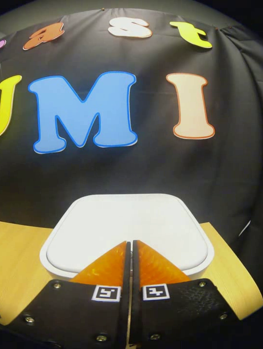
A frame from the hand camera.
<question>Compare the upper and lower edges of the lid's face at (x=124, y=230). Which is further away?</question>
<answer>upper</answer>
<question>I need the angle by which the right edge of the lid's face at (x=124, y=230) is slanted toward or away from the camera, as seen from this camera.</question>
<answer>2° toward</answer>
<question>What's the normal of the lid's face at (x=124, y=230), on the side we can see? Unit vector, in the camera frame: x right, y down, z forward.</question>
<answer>x=0.00, y=-0.95, z=-0.30</answer>
